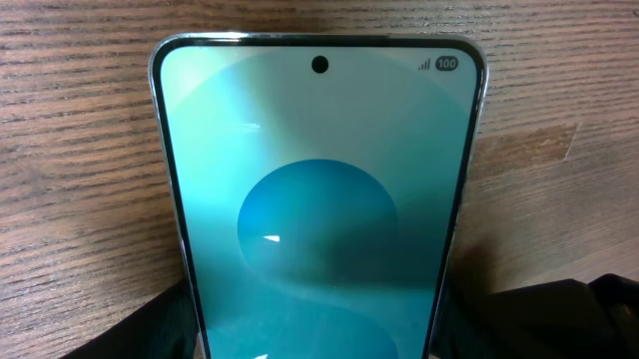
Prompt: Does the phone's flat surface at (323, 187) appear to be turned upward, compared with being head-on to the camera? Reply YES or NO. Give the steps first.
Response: Normal (right, down, forward): [0.04, 0.39, -0.92]
Result: NO

